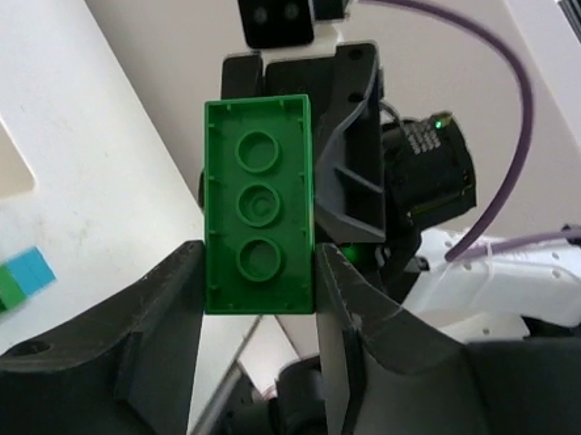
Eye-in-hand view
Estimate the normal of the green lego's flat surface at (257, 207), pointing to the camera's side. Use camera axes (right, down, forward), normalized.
x=-0.11, y=-0.09, z=-0.99

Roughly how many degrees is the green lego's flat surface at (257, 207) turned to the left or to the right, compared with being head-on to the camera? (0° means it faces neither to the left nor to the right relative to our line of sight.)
to the left by 10°

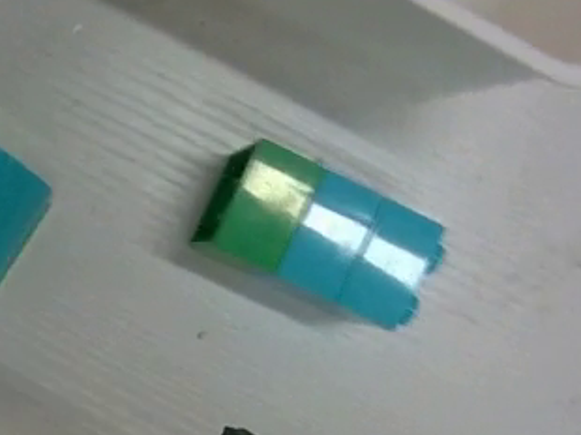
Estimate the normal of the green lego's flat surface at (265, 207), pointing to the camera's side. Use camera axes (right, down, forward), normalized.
x=0.30, y=-0.02, z=-0.95

